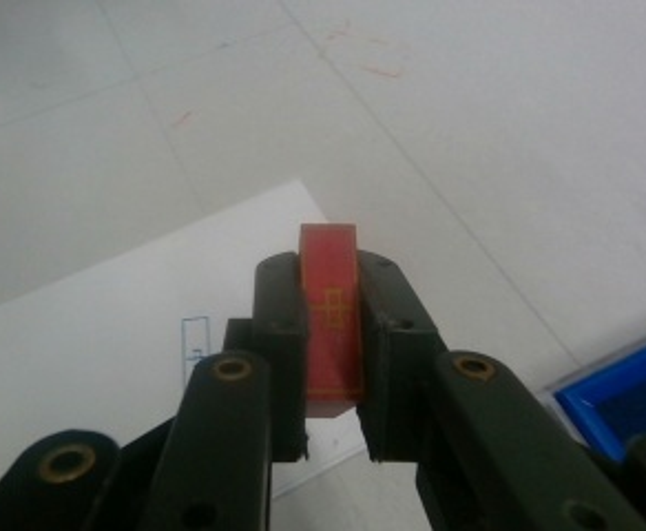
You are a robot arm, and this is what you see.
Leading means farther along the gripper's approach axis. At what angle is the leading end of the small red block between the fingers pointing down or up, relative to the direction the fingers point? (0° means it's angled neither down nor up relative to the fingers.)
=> 50 deg up.
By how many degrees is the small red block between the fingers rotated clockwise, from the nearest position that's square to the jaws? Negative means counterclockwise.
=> -2
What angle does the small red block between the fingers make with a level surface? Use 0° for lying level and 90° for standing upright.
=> 7 deg.
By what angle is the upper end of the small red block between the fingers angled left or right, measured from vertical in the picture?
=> 4 deg left.
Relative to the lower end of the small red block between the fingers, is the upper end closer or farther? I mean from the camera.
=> Farther.
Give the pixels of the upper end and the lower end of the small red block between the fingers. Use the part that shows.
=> column 326, row 223 and column 337, row 406
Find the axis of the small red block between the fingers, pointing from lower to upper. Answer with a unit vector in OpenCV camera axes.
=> x=-0.05, y=-0.92, z=0.38
